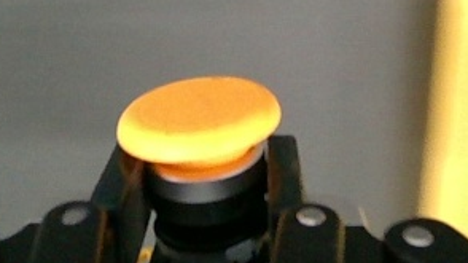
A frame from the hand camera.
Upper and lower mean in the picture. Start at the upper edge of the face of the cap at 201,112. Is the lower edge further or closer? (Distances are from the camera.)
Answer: Closer.
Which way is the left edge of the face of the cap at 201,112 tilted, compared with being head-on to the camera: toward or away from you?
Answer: Away from me.
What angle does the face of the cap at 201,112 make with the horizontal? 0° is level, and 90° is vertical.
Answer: 89°.
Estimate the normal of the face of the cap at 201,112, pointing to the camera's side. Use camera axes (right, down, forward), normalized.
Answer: x=-0.10, y=-0.85, z=-0.51
